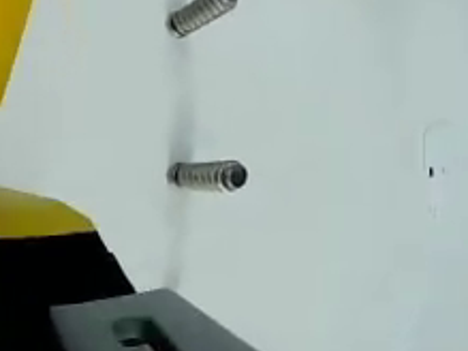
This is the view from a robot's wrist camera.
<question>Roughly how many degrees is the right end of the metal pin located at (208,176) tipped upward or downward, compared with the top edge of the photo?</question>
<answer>0 degrees.</answer>
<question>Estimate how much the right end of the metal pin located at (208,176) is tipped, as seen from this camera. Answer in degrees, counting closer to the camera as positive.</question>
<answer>49</answer>
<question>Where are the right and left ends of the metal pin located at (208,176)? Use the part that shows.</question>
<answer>(247,175) and (169,175)</answer>
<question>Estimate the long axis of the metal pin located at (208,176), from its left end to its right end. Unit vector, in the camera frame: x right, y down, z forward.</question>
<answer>x=0.70, y=0.03, z=-0.71</answer>
